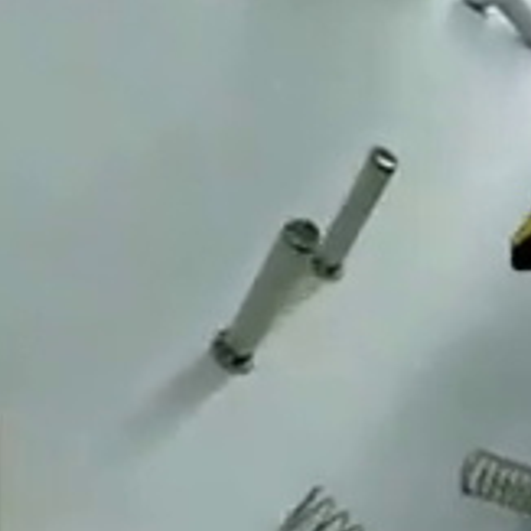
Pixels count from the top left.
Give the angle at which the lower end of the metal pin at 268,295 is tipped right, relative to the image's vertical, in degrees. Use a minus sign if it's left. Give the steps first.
Ends: lower 224,367; upper 310,222
Result: -31
